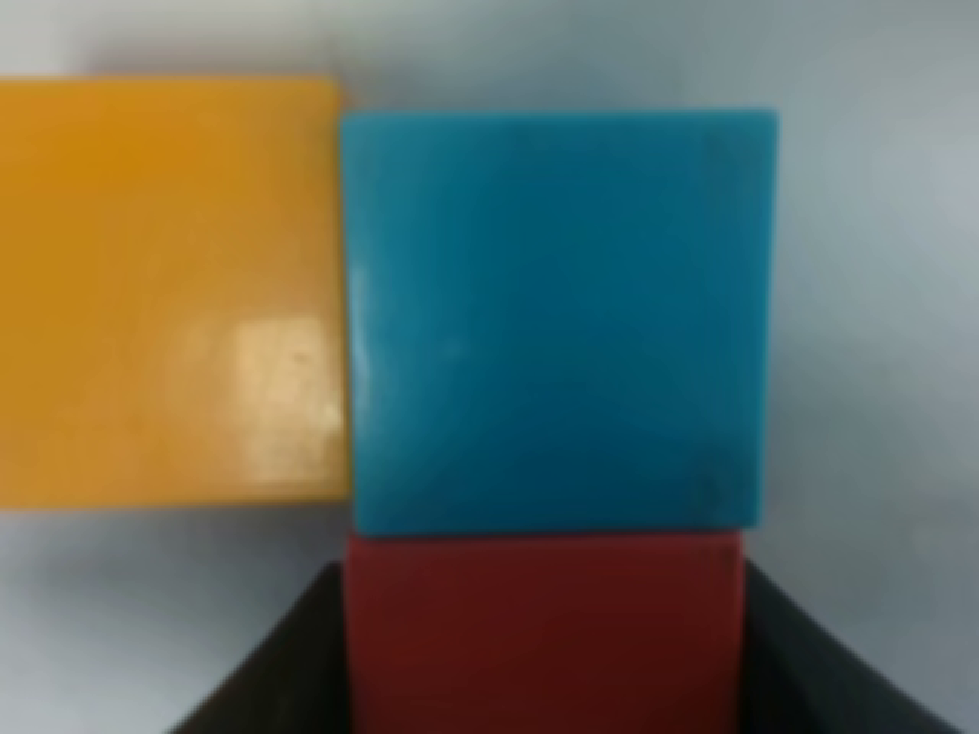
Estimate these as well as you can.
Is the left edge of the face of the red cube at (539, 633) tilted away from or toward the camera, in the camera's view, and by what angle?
toward the camera by 5°

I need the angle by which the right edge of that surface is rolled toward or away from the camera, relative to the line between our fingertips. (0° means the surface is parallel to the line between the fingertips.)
0°

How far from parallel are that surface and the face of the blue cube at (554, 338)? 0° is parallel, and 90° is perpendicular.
0°

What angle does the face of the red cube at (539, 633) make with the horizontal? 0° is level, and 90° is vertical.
1°

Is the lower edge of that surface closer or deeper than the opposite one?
deeper

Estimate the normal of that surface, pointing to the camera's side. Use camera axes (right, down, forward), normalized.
(0.03, 0.18, -0.98)

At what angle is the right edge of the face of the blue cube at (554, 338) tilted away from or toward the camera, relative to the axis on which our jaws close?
0°

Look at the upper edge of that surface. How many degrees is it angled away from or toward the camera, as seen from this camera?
toward the camera by 9°

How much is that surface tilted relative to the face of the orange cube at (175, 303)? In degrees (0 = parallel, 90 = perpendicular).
2°

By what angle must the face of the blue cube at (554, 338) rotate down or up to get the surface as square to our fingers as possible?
turn it down by 12°

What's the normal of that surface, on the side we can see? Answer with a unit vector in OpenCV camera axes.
(0.02, 0.18, -0.98)

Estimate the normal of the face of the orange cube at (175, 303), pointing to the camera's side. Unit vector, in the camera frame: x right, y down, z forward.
(0.04, 0.15, -0.99)

